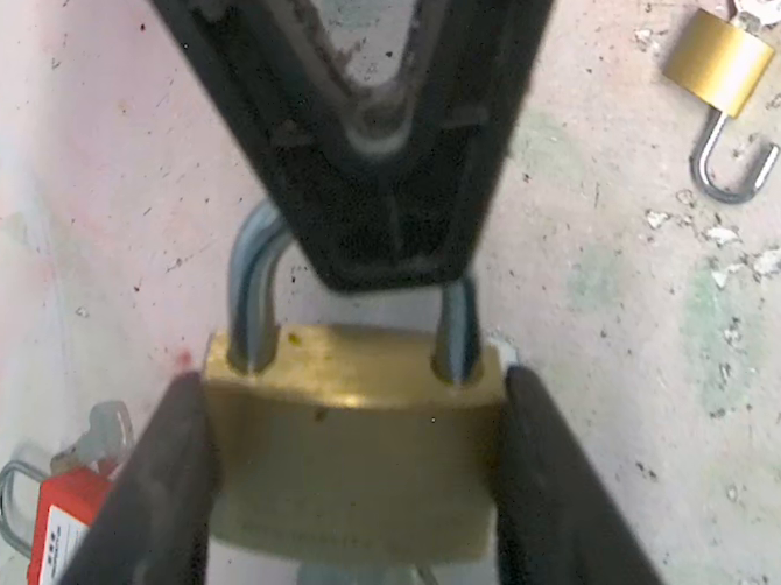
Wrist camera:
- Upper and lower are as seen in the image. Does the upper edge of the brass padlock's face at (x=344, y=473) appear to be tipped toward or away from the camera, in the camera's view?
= toward the camera
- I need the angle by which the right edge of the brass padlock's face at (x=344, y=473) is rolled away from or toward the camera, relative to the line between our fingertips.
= 7° toward the camera
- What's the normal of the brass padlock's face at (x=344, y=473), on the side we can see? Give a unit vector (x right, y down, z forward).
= x=-0.06, y=0.49, z=-0.87
